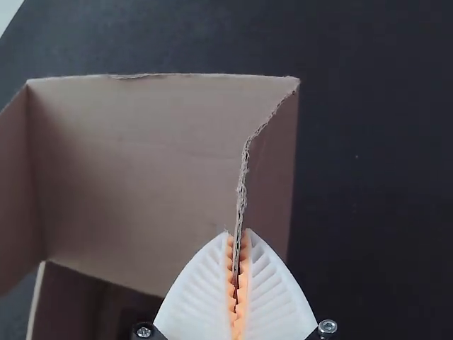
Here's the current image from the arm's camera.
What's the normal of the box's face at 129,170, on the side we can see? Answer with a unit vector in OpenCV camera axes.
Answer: [-0.25, 0.23, -0.94]
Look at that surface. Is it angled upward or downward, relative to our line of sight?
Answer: Downward
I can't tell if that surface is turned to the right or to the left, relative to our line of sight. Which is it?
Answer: To the left
